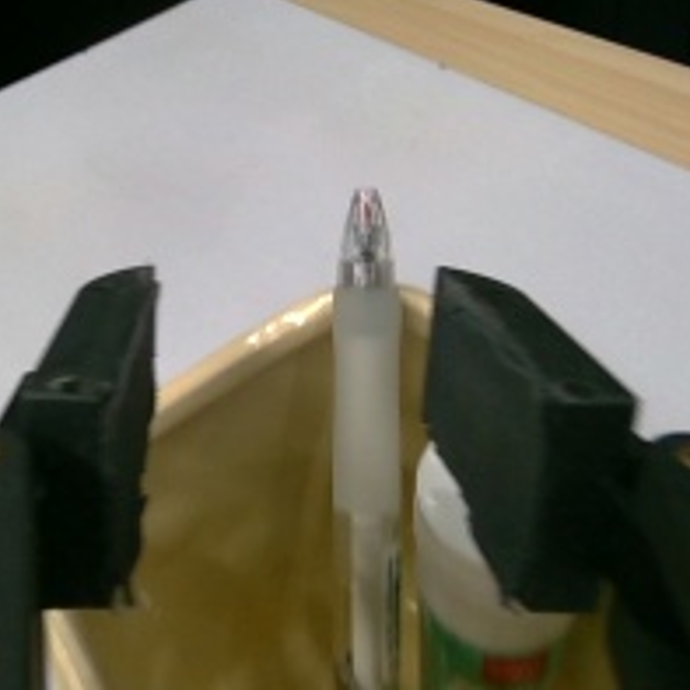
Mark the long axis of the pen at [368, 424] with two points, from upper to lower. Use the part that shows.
[363, 190] and [374, 687]

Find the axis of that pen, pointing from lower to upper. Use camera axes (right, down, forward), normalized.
[-0.02, -0.98, -0.20]

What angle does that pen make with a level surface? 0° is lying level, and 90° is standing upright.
53°

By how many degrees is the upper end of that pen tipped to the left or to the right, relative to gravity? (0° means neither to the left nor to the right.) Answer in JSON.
{"direction": "right", "degrees": 9}

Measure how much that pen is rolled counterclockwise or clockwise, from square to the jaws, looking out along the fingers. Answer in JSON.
{"direction": "CCW", "degrees": 3}

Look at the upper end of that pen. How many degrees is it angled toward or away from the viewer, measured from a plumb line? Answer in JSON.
{"direction": "away", "degrees": 37}

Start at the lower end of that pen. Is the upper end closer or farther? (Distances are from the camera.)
closer

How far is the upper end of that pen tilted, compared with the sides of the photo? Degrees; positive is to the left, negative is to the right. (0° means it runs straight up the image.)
1

